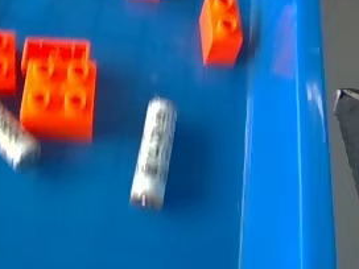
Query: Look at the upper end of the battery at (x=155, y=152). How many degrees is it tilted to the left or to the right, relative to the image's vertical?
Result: 10 degrees right
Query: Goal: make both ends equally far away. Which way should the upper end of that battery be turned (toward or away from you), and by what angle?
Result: Turn it 27 degrees toward me
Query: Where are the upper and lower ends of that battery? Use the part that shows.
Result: (x=164, y=98) and (x=144, y=206)
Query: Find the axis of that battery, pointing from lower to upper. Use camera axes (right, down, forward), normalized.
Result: x=0.14, y=-0.86, z=0.49
